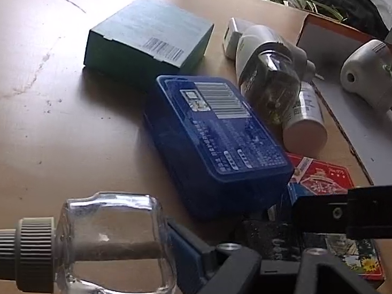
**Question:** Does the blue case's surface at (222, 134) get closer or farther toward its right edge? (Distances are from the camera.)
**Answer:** Farther

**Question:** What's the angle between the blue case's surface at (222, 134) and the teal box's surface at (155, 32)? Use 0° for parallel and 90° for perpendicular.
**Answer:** 2 degrees

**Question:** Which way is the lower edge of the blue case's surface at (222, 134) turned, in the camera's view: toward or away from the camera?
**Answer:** Toward

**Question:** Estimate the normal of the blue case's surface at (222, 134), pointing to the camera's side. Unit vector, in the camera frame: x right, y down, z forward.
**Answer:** [0.31, -0.72, -0.63]

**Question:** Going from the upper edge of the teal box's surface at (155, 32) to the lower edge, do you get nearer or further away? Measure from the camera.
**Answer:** Nearer

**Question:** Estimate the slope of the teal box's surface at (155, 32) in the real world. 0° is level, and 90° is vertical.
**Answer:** 1 degree

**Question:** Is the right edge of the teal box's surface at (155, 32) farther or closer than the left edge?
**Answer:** Farther

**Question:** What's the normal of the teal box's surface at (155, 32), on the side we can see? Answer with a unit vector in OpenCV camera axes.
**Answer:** [0.33, -0.70, -0.63]

